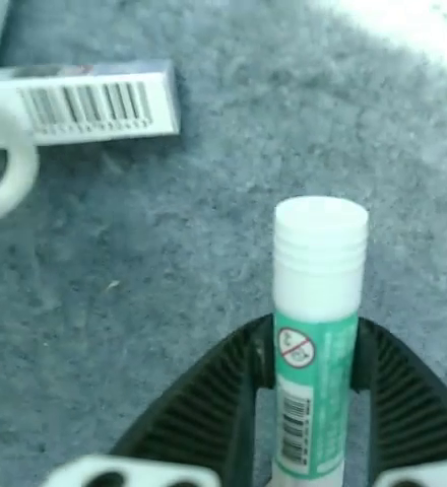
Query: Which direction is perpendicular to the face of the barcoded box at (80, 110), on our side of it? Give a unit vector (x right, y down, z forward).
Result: x=-0.07, y=0.53, z=-0.85
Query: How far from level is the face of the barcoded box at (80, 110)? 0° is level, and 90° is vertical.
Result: 12 degrees
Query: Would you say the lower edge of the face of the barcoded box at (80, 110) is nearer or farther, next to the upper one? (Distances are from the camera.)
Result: farther
